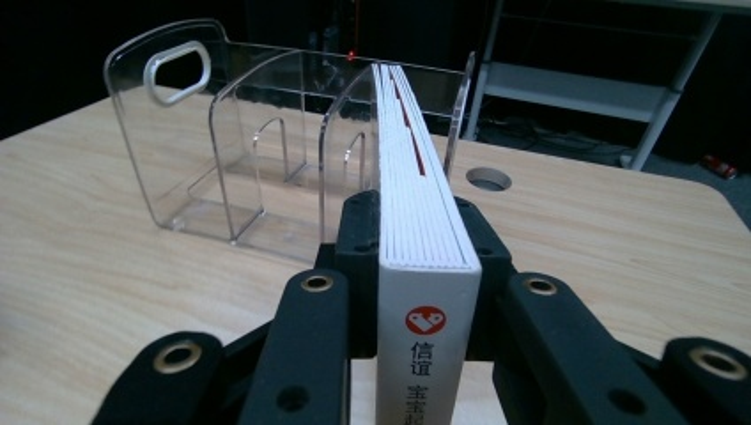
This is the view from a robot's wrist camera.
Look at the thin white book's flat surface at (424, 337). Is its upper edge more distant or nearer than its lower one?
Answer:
Nearer
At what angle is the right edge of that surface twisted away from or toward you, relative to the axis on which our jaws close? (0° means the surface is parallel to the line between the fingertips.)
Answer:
0 degrees
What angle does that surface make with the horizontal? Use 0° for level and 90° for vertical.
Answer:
79 degrees
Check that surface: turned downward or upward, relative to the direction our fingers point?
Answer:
Down
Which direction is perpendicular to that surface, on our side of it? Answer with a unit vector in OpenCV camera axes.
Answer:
(0.01, 0.44, -0.90)
